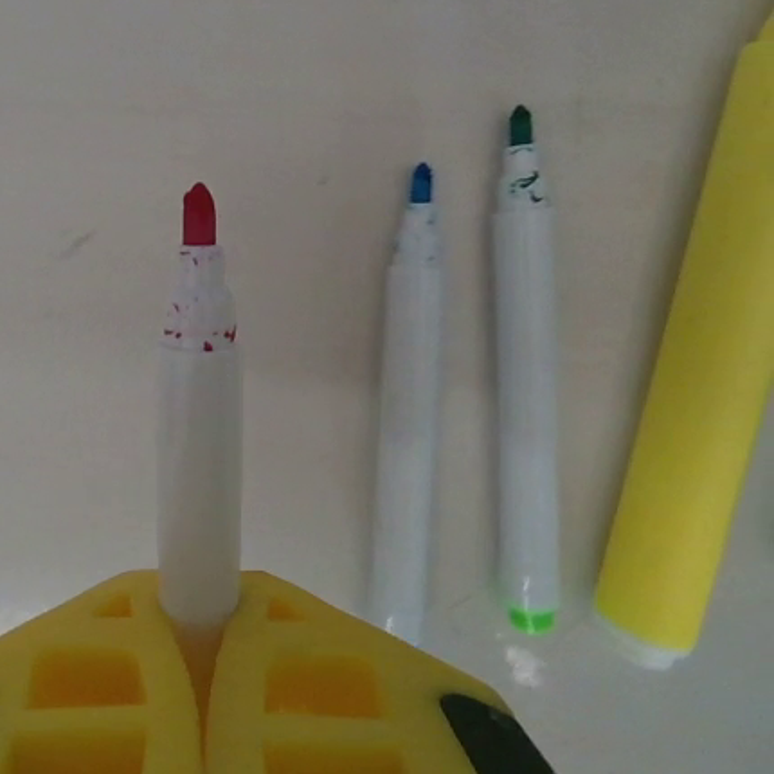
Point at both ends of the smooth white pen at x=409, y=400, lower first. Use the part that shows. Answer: x=395, y=641 and x=421, y=164
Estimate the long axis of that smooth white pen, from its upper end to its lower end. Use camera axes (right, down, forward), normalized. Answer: x=-0.05, y=0.97, z=0.24
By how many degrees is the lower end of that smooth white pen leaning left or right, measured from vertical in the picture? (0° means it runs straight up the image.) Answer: 3 degrees left.
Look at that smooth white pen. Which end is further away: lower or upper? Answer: Lower.
